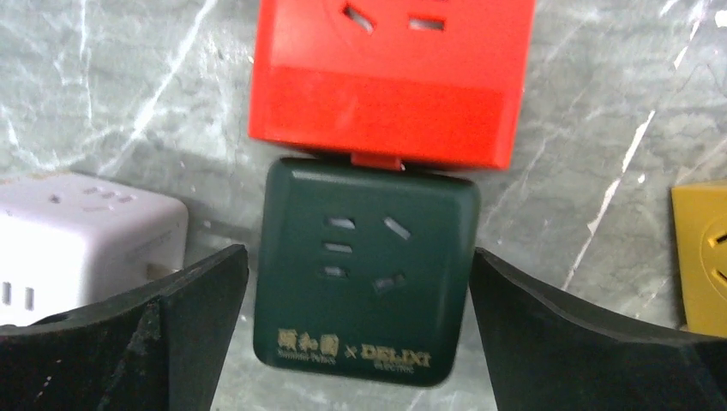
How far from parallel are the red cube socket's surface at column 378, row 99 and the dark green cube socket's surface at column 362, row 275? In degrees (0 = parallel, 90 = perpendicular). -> 2°
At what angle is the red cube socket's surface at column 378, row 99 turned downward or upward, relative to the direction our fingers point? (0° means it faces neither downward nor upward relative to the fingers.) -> 40° up
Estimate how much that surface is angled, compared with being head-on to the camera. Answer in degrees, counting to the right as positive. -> -1
